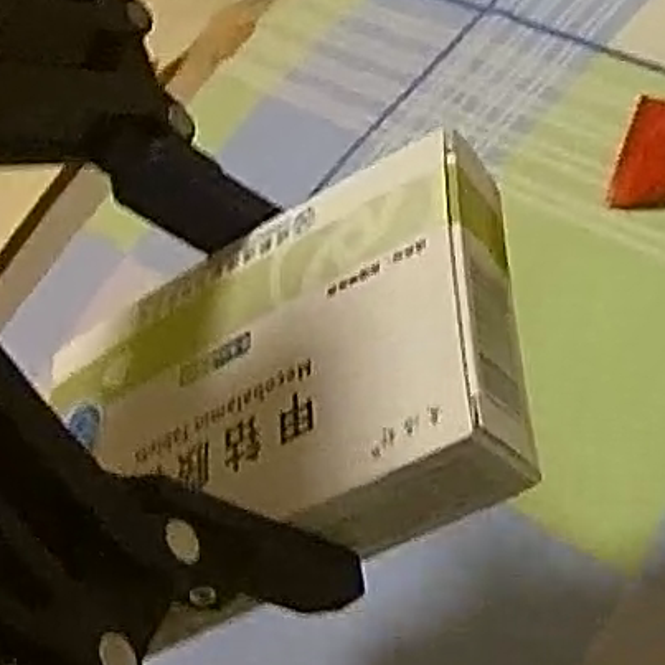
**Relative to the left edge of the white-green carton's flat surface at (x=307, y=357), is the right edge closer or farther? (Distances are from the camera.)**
Closer

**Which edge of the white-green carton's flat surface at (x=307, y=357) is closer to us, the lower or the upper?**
Lower

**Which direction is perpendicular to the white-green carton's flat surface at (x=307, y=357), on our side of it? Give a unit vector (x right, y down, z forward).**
(-0.59, -0.43, -0.68)

